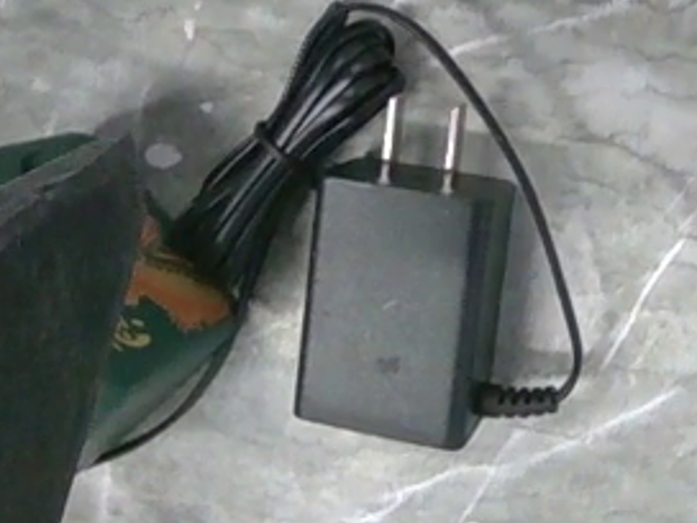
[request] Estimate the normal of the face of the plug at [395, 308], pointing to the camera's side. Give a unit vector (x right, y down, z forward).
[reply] (-0.35, 0.21, -0.91)
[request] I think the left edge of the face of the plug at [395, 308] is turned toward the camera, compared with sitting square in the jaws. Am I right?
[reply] no
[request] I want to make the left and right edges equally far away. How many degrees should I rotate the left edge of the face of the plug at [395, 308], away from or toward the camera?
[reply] turn it toward the camera by 19°
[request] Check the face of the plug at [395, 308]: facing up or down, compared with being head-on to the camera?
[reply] down
